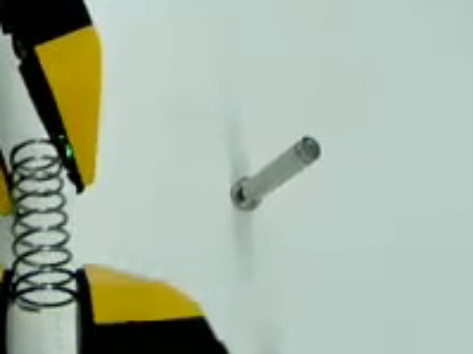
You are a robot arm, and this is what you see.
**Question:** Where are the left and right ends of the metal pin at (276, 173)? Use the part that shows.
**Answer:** (233, 204) and (317, 142)

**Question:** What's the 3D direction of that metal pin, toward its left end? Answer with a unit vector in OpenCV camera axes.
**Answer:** [-0.45, 0.35, 0.82]

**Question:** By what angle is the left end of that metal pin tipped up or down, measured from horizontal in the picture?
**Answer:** 36 deg down

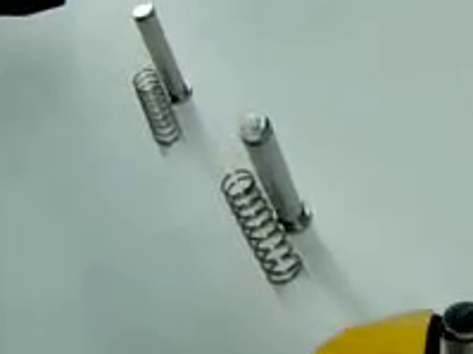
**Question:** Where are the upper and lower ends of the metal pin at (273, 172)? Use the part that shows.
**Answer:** (248, 114) and (300, 230)

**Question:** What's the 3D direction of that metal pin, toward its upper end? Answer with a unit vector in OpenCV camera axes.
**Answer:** [-0.32, -0.59, -0.74]

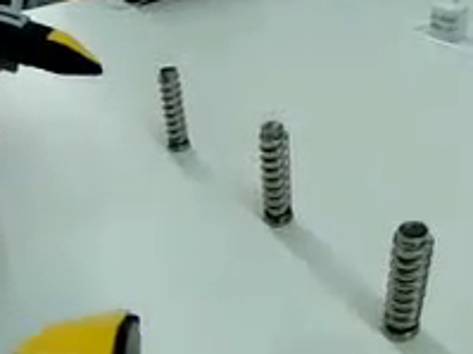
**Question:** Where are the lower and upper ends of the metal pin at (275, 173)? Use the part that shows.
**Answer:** (278, 224) and (273, 121)

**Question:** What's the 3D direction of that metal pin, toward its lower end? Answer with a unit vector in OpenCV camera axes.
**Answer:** [0.07, 0.82, 0.56]

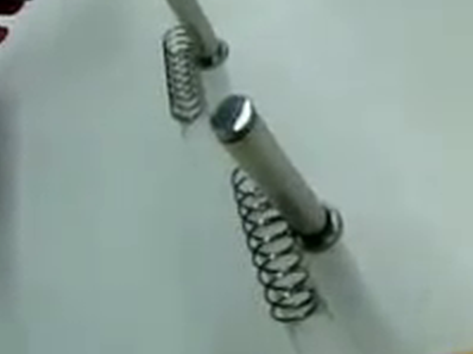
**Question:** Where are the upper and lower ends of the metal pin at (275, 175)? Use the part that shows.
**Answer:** (220, 104) and (335, 242)

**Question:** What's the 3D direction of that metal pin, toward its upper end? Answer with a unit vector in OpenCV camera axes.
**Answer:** [-0.50, -0.50, -0.71]

